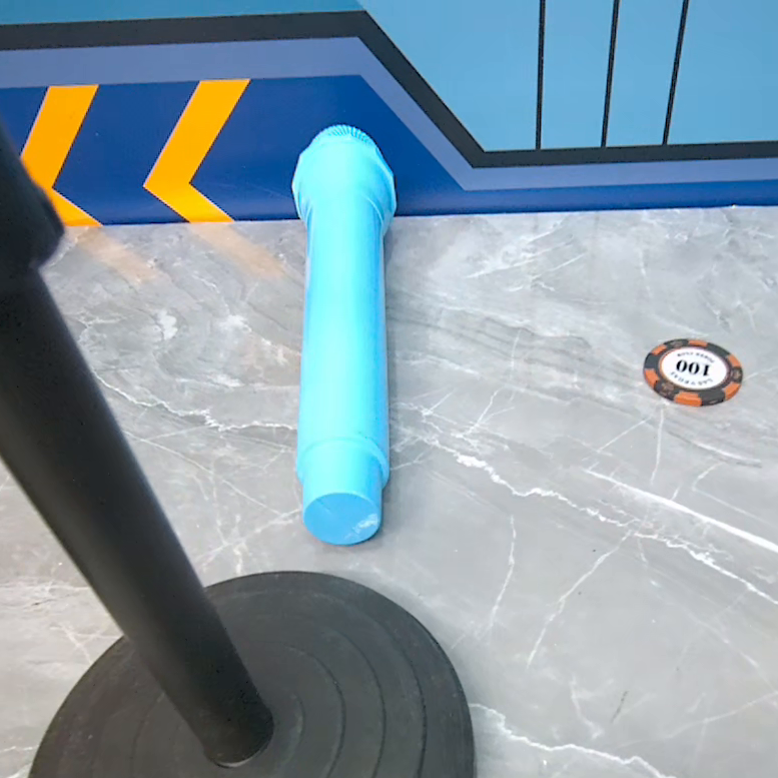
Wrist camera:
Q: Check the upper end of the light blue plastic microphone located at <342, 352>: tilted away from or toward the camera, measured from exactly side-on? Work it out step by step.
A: Ends: upper <340, 124>; lower <344, 545>
Axis, lower to upper (right, down, forward): [-0.03, -0.63, 0.78]
Result: away from the camera
